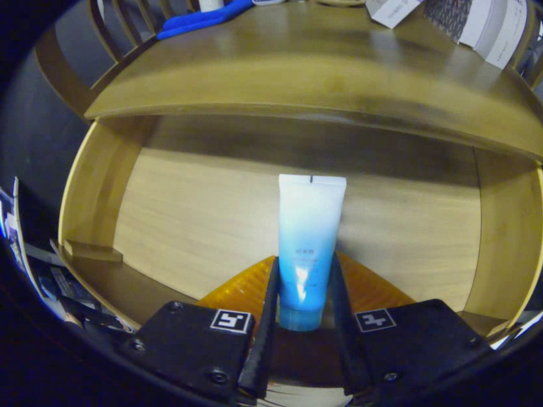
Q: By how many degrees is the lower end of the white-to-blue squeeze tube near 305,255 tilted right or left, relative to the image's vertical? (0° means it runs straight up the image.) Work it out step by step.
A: Ends: lower 300,331; upper 309,175
Result: 3° left.
